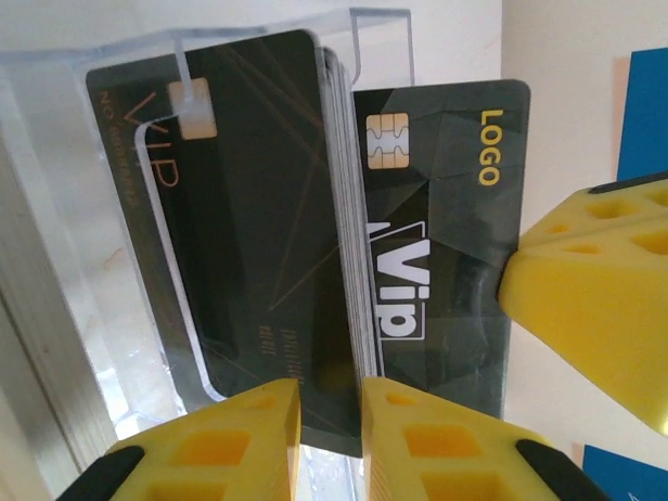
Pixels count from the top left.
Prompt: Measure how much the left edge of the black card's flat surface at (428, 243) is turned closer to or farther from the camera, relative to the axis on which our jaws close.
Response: closer to the camera by 3°

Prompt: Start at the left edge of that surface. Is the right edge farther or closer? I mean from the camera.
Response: farther

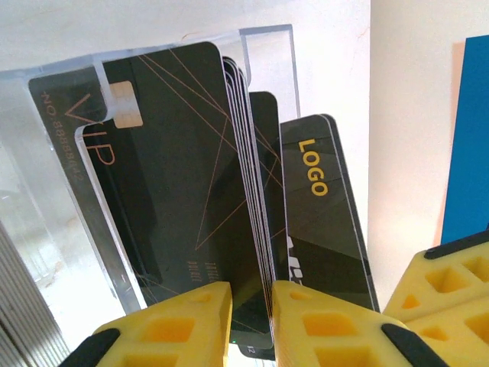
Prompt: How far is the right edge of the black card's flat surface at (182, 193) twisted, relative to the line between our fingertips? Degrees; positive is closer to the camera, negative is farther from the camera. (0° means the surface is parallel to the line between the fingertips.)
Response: 16

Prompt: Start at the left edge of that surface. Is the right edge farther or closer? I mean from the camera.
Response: closer

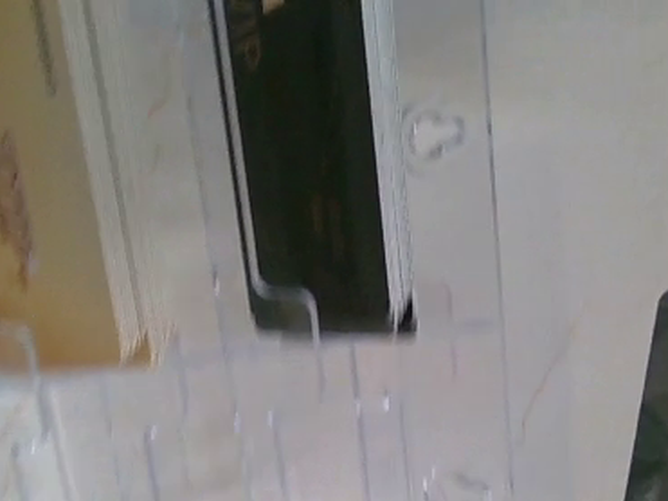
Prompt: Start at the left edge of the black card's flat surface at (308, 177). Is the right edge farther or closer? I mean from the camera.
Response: closer

